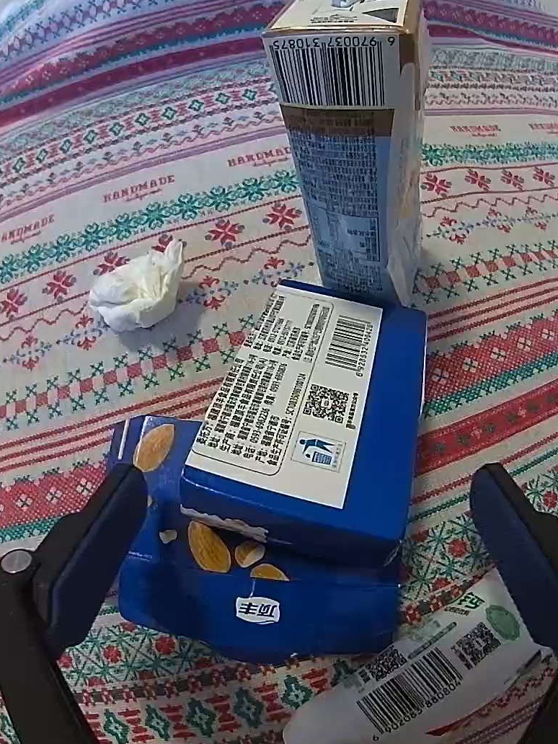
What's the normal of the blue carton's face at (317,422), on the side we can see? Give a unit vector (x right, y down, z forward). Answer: [0.01, -0.46, -0.89]
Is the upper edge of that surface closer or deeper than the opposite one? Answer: deeper
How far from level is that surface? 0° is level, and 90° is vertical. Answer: 6 degrees
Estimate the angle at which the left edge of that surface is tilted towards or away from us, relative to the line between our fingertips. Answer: 4 degrees towards
